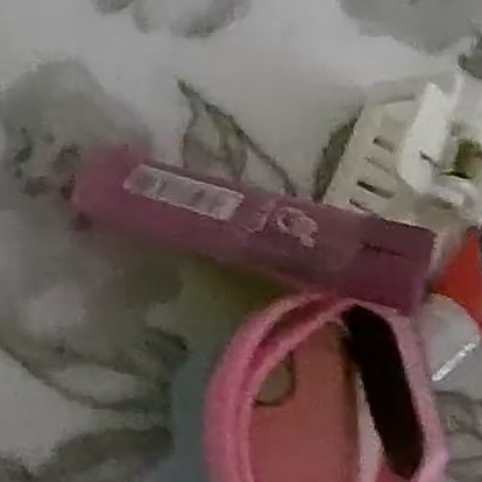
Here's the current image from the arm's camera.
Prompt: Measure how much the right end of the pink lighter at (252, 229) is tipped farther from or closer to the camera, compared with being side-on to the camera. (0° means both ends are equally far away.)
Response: 20° closer

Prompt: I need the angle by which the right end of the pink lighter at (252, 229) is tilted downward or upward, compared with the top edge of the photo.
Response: 17° down

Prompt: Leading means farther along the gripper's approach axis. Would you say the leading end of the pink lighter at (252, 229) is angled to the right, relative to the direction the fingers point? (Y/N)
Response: N

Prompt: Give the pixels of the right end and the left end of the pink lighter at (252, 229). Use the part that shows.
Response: (428, 280) and (78, 170)

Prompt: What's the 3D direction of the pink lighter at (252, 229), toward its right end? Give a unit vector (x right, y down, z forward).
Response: (0.89, 0.30, -0.33)

